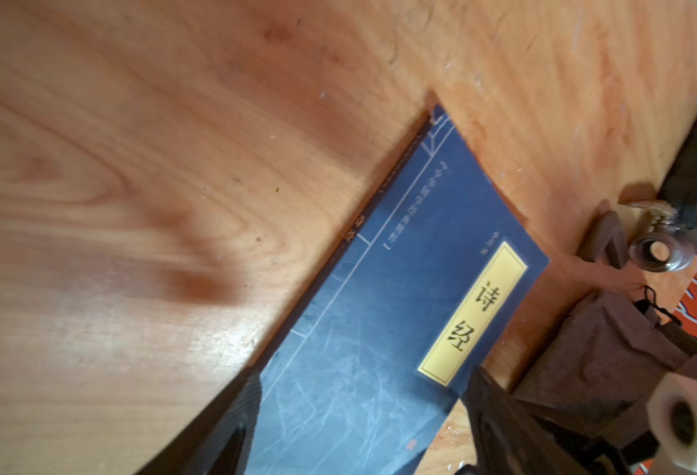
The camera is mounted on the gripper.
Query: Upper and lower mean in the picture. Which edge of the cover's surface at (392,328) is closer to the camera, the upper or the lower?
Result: upper
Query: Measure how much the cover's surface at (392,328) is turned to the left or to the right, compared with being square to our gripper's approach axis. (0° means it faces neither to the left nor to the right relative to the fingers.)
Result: 23 deg right
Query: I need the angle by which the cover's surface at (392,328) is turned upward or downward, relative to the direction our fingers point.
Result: 11 deg up
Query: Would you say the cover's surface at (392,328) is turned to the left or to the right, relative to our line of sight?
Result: right
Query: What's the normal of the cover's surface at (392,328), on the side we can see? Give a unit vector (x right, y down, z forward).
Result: x=0.36, y=0.27, z=-0.89
